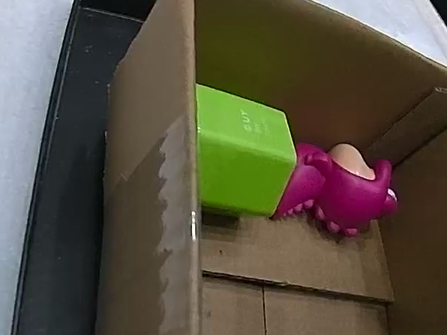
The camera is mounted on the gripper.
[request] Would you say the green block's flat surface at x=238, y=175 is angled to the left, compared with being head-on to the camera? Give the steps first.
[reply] Normal (right, down, forward): x=0.34, y=0.48, z=-0.81
Result: No
